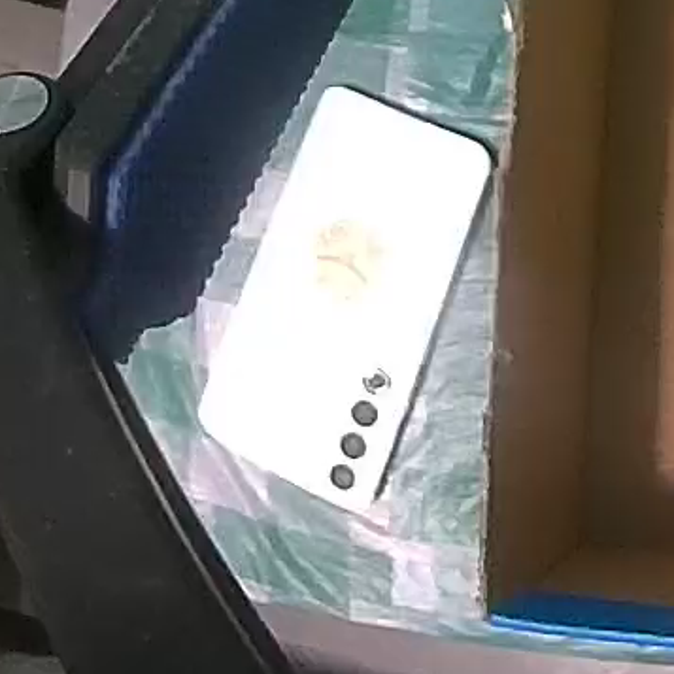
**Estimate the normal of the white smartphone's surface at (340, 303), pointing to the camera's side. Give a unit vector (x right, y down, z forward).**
(-0.40, 0.03, -0.92)

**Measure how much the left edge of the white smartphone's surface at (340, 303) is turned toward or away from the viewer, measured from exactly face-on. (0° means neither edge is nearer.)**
away by 23°

